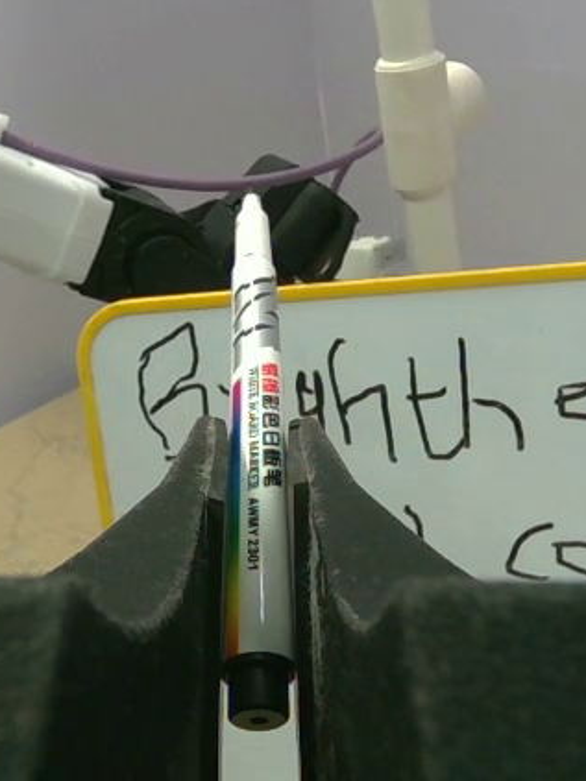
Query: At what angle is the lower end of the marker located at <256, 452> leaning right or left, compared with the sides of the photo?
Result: 0°
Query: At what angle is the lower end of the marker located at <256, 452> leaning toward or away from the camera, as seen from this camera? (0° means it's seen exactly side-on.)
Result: Toward by 53°
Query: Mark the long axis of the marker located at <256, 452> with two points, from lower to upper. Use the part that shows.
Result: <258, 730> and <255, 194>
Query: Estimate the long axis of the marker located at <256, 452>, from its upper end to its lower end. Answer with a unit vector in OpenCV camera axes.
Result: (0.04, 0.63, -0.78)
